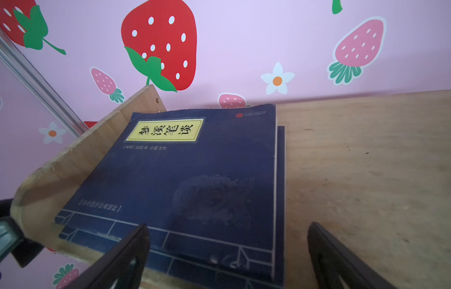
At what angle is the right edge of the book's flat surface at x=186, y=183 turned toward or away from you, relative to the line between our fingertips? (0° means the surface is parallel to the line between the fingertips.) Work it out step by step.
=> Normal (right, down, forward): (-0.21, -0.66, -0.72)
Line between the fingertips: (1.00, 0.00, -0.01)
Result: 12 deg toward me
